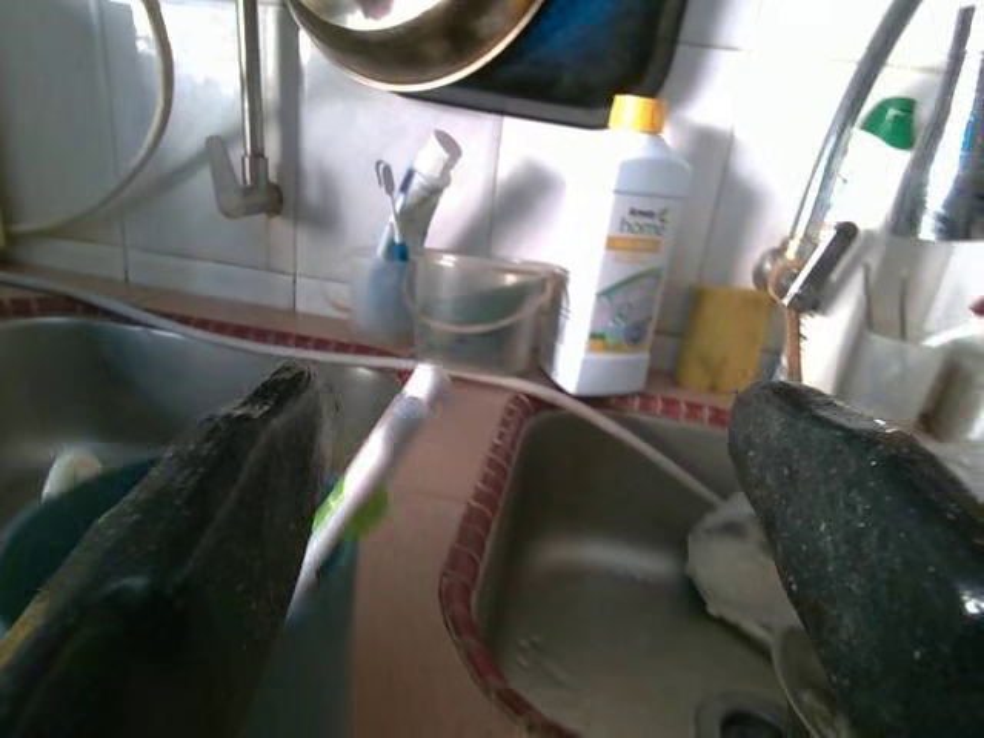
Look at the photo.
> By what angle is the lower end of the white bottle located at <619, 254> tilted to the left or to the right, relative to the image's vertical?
left by 11°
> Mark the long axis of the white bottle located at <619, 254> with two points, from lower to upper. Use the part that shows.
<591, 397> and <649, 98>
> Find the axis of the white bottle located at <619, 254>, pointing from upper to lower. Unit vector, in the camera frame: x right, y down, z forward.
[-0.13, 0.94, 0.30]
